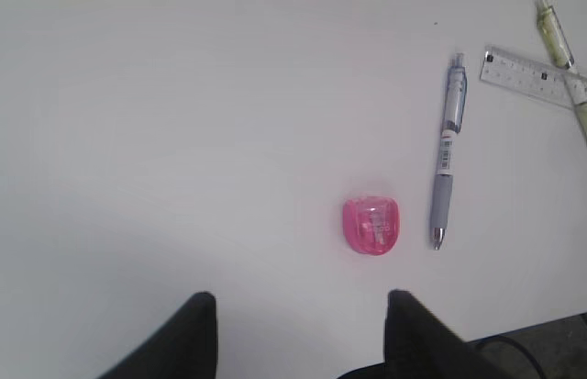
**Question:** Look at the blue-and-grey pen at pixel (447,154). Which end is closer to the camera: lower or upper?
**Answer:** Lower

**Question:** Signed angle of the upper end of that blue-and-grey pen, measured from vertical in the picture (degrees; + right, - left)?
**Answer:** 7

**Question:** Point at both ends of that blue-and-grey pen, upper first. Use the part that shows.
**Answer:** (460,53) and (435,249)

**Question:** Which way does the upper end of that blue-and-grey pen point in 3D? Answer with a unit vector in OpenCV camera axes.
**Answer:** x=0.16, y=-0.98, z=0.13

